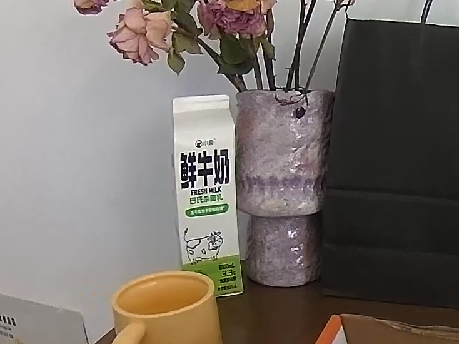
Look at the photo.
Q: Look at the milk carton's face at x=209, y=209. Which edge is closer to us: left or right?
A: left
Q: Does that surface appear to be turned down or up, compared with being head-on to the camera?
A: down
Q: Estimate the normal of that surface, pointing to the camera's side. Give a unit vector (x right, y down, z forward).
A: [0.18, 0.12, -0.98]
